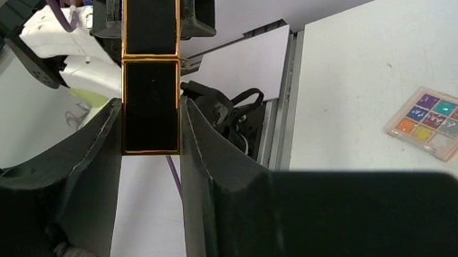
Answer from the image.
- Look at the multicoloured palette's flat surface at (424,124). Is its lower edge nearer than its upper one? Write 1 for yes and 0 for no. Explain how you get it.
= Normal (right, down, forward): x=-0.53, y=-0.55, z=-0.64
Result: 1
